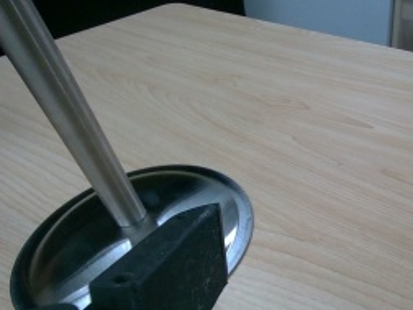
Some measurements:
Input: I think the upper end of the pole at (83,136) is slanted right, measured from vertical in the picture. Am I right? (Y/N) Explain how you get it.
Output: Ends: upper (3,0); lower (143,240)
Result: N
